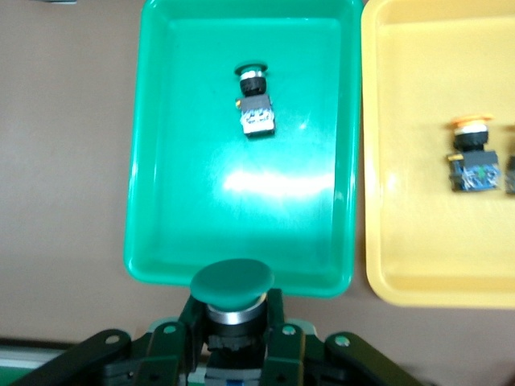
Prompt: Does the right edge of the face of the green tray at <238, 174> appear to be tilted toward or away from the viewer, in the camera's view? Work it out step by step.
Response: Normal (right, down, forward): (-0.10, -0.05, -0.99)
Result: Toward

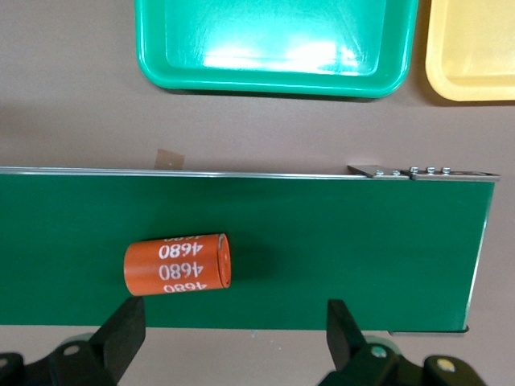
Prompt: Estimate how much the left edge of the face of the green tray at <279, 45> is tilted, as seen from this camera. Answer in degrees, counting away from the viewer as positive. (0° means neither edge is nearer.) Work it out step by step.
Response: Normal (right, down, forward): (-0.01, 0.21, -0.98)
Result: -3

